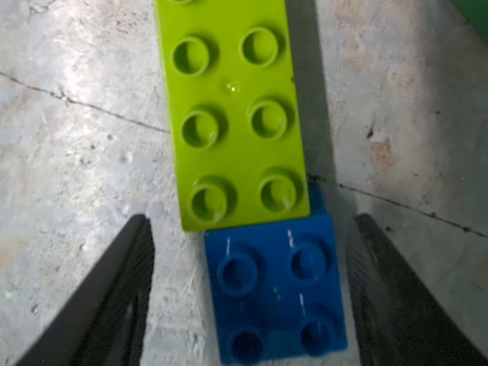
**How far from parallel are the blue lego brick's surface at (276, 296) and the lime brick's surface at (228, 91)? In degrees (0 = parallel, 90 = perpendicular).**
2 degrees

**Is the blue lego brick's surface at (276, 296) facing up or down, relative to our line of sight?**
Down

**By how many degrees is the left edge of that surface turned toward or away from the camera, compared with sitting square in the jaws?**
2 degrees toward the camera

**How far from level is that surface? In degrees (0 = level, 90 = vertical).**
3 degrees

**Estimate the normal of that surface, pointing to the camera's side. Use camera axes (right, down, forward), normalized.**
(0.04, 0.39, -0.92)

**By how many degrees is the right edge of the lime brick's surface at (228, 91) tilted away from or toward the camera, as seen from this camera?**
2 degrees toward the camera

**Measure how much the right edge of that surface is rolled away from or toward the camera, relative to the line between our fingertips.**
0 degrees

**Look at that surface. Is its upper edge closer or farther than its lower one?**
Closer

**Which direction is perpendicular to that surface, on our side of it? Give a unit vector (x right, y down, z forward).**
(0.01, 0.37, -0.93)

